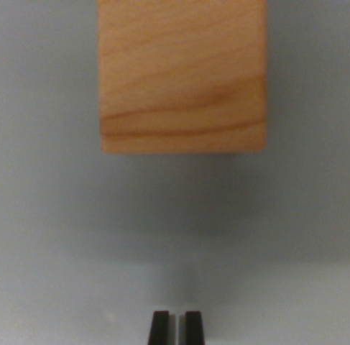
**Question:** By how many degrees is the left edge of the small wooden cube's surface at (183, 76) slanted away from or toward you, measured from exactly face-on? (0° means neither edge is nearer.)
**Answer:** Toward me by 1°

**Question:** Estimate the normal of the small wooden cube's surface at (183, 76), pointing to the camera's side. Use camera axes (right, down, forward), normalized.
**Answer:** (-0.01, 0.07, -1.00)

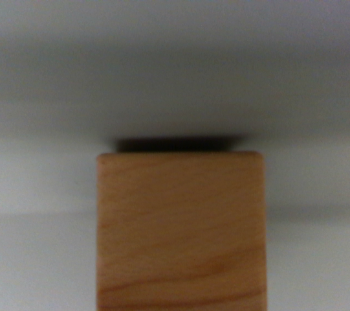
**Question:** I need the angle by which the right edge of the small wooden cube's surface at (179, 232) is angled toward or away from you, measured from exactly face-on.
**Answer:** Away from me by 3°

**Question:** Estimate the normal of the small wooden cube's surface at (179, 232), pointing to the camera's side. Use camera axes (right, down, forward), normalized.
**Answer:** (0.04, -0.05, -1.00)

